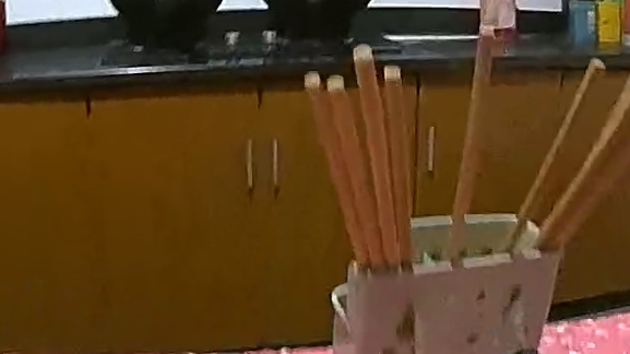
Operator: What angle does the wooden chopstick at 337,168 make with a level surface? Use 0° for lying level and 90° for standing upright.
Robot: 59 degrees
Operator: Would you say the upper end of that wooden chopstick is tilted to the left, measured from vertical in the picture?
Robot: yes
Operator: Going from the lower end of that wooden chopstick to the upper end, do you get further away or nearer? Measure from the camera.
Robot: nearer
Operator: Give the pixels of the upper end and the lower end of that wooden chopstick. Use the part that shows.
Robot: 309,72 and 363,265
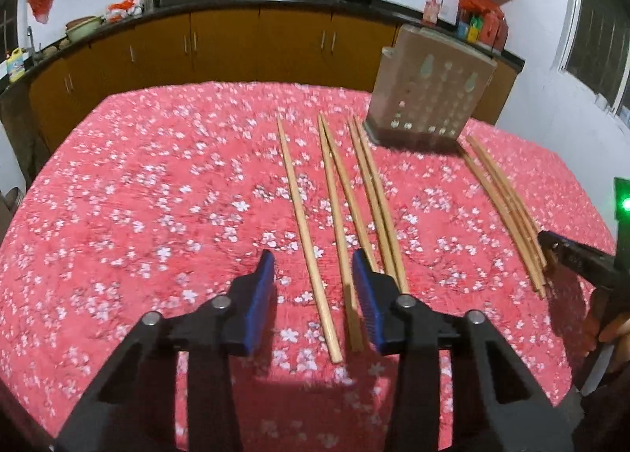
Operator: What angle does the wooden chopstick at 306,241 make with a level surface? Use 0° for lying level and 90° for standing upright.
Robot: 2 degrees
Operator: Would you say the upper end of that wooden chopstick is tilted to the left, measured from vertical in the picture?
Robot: yes
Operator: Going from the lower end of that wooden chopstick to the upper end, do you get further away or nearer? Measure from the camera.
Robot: further away
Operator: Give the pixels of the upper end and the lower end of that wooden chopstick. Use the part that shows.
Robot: 278,118 and 338,363
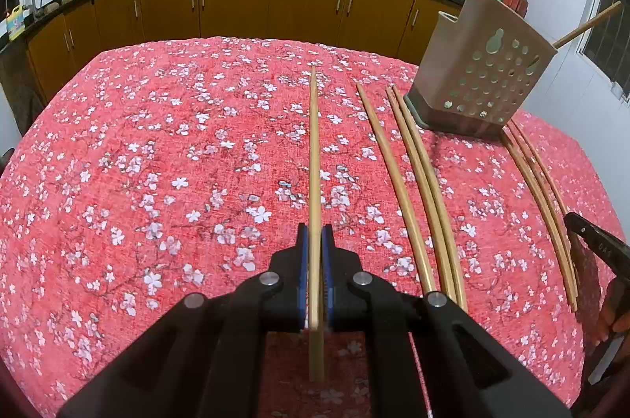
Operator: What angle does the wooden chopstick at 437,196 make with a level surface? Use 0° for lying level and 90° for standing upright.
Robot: 0 degrees
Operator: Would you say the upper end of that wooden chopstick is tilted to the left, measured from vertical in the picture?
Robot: yes
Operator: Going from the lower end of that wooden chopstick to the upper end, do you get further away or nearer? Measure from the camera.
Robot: further away
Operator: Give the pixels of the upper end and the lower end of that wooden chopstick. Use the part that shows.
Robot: 393,85 and 463,312
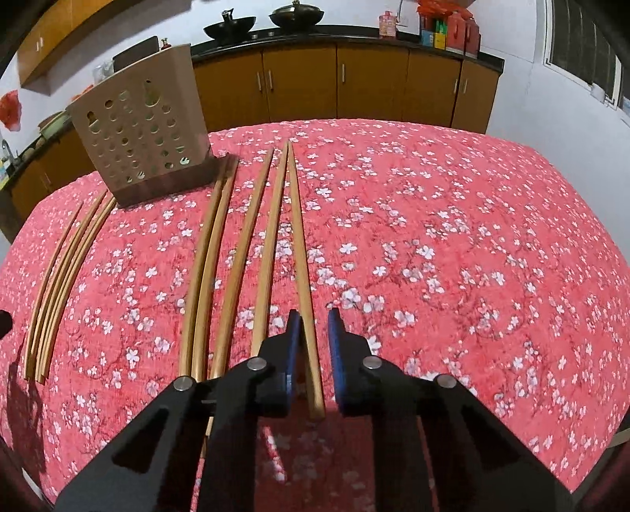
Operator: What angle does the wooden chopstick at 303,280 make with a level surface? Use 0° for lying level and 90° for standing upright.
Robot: 0 degrees
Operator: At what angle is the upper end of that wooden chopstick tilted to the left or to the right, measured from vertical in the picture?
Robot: 6 degrees left
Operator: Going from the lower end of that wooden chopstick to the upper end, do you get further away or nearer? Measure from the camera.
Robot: further away
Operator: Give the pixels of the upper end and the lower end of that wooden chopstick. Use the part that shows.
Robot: 290,141 and 319,418
